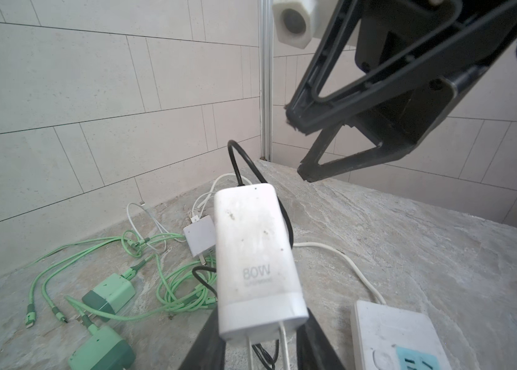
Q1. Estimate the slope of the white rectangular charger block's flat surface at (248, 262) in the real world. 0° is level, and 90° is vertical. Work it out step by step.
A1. Normal (right, down, forward): (-0.09, -0.62, -0.78)
Up: (-0.03, -0.90, -0.44)
Result: 26 deg

